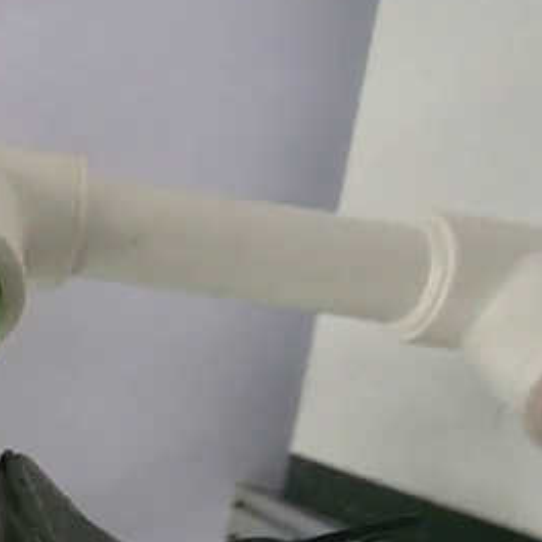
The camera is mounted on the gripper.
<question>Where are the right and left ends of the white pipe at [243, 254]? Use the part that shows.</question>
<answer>[426, 285] and [82, 226]</answer>
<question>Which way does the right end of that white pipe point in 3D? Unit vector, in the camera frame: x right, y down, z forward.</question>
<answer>(0.89, 0.18, 0.42)</answer>
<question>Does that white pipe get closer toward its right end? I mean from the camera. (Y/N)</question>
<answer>N</answer>
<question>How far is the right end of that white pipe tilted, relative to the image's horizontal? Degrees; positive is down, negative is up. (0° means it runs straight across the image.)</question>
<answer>10</answer>
